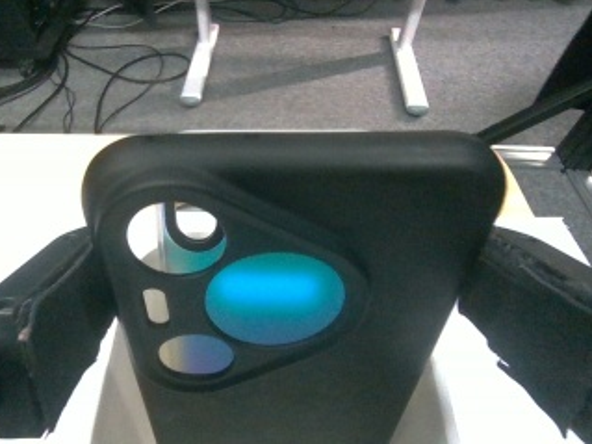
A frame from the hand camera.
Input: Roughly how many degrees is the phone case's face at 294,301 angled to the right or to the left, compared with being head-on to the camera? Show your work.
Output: Normal (right, down, forward): (0.10, 0.52, -0.85)
Result: to the right by 7 degrees
